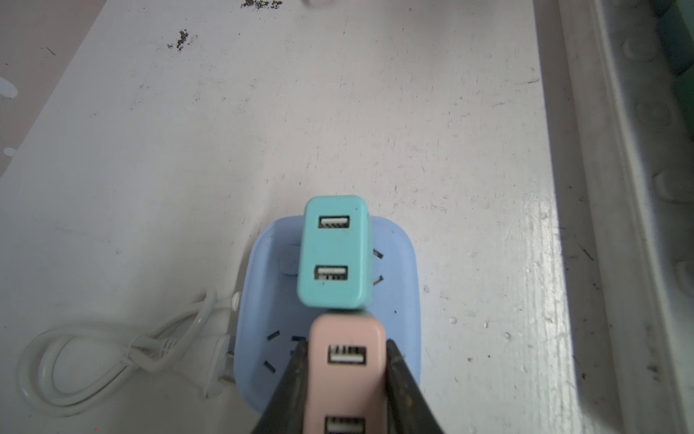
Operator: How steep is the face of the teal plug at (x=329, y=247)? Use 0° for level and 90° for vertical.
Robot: 6 degrees
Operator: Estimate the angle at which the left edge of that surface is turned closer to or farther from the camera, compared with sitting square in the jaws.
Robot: Farther from the camera by 2 degrees
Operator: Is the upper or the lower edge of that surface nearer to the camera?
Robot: The lower edge
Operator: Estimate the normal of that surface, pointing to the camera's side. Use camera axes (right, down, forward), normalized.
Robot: [-0.02, -0.32, -0.95]
